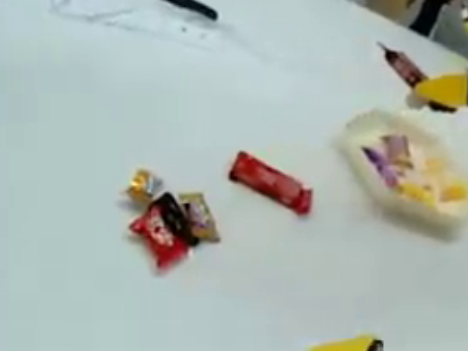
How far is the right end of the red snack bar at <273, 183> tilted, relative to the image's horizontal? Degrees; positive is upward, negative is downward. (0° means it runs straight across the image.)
-28
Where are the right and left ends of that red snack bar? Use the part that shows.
<312, 204> and <234, 162>
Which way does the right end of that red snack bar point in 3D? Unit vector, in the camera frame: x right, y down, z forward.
x=0.89, y=0.45, z=-0.02
